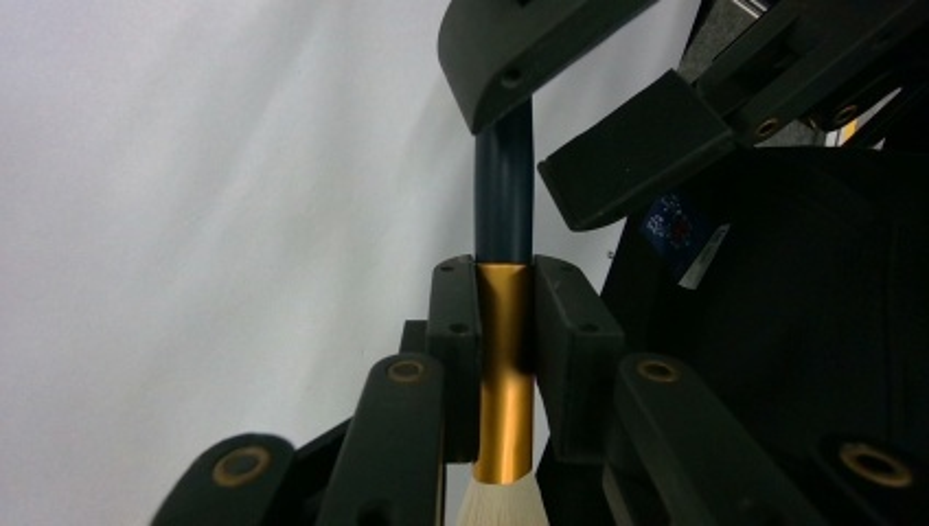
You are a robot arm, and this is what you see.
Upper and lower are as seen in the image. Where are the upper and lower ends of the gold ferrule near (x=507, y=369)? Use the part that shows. (x=505, y=263) and (x=509, y=484)
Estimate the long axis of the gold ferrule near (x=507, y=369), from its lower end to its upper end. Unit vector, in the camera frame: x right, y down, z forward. x=-0.04, y=-0.98, z=-0.19
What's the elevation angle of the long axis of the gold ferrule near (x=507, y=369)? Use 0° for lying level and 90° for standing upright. 15°.
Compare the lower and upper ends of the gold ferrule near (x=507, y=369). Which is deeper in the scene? Lower.
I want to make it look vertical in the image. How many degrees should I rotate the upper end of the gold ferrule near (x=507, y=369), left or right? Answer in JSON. {"turn": "right", "degrees": 1}
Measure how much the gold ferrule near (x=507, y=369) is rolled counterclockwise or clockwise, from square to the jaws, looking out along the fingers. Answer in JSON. {"direction": "counterclockwise", "degrees": 2}
